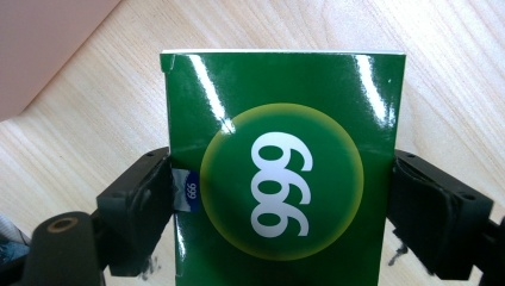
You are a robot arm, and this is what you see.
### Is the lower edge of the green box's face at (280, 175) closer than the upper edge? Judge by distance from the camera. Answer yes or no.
No

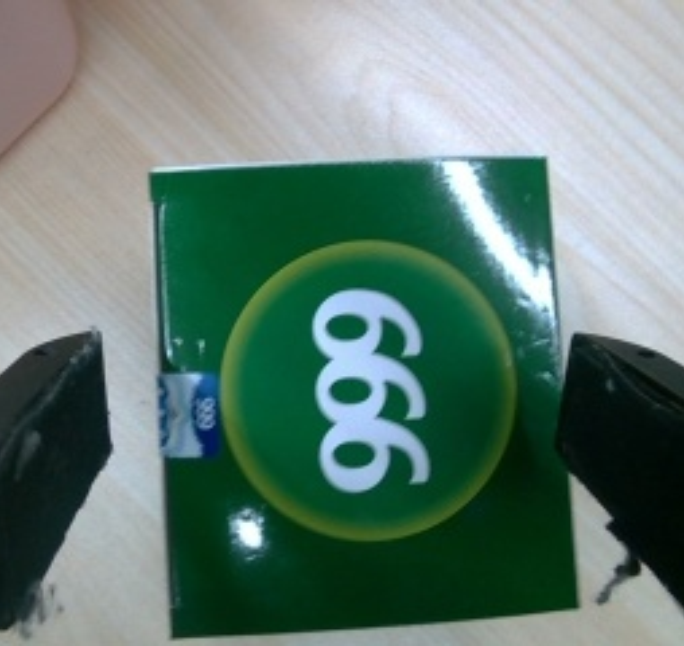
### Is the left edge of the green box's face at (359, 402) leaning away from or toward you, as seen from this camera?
Toward me

